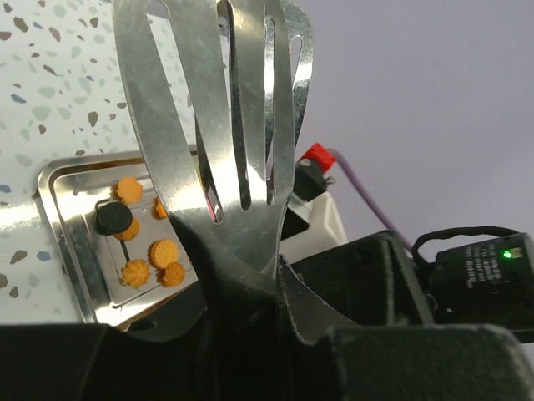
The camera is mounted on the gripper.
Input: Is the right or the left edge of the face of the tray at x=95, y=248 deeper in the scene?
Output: The right edge.
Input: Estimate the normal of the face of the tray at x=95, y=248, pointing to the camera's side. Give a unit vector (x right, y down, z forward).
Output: [0.80, -0.19, -0.57]
